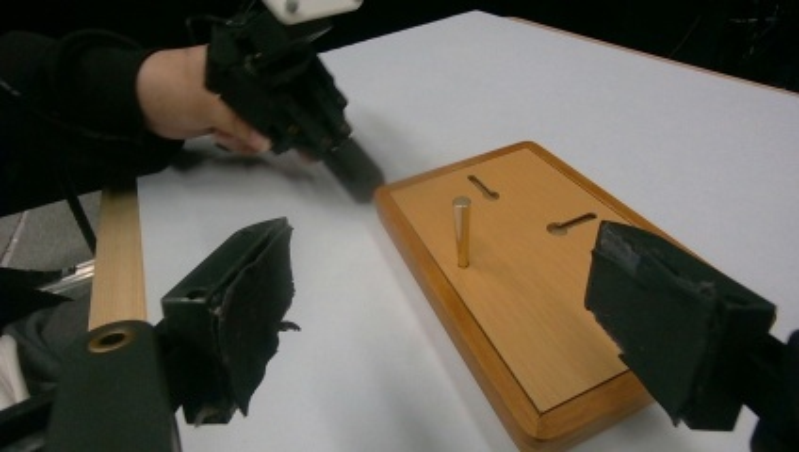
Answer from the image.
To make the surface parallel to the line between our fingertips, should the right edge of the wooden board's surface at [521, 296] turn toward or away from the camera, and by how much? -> Turn it away from the camera by 6 deg.
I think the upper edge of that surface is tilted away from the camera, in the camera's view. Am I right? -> Yep.
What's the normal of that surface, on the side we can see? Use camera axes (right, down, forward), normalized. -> x=-0.09, y=-0.76, z=-0.64
